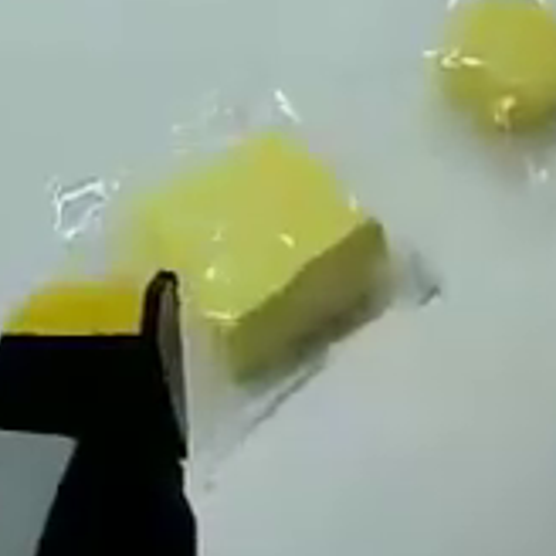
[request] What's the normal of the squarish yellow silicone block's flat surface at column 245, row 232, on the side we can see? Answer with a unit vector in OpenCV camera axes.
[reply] (-0.09, -0.54, -0.84)
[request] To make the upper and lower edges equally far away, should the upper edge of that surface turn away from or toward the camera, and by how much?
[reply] turn it 36 degrees toward the camera
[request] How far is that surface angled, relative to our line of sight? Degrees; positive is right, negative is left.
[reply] -8
